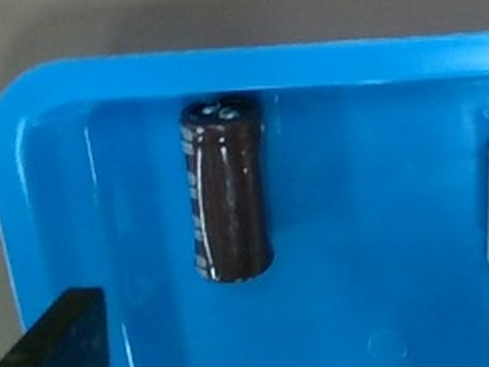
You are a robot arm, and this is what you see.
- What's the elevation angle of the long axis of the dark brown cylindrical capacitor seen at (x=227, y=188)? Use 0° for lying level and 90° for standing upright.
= 3°
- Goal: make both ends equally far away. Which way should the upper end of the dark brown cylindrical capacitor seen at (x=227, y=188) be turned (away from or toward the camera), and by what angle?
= Turn it away from the camera by 28°
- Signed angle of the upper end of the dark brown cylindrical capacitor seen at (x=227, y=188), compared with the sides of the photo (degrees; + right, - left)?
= -6
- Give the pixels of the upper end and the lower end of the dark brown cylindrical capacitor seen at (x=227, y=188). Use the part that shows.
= (x=217, y=97) and (x=237, y=281)
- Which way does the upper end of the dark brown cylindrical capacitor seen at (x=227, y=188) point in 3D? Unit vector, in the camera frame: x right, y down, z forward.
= [-0.10, -0.88, -0.46]
